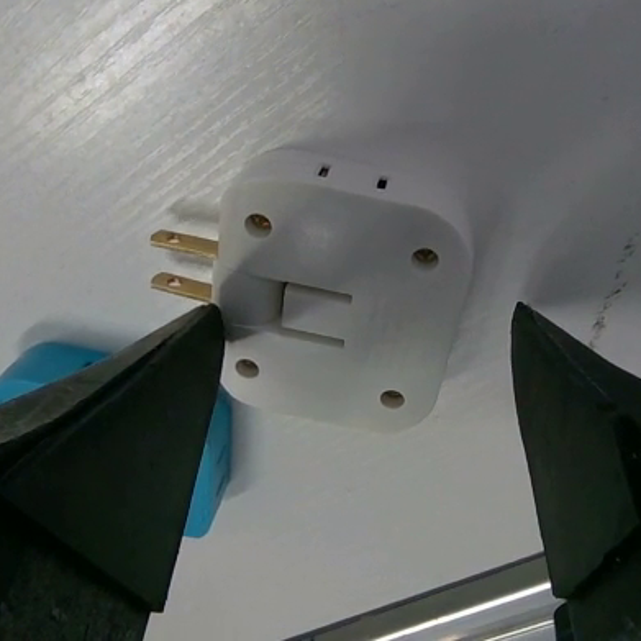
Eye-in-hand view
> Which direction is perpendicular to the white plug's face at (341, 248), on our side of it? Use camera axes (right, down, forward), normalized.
(-0.20, 0.55, -0.81)
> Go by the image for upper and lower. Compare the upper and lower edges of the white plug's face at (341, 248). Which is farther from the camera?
lower
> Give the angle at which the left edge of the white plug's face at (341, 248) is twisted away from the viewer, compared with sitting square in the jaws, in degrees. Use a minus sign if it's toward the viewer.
6
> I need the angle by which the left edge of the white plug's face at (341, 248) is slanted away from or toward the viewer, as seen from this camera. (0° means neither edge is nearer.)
away by 12°
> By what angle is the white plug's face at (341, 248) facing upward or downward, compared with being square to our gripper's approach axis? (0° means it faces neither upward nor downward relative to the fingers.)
up by 23°
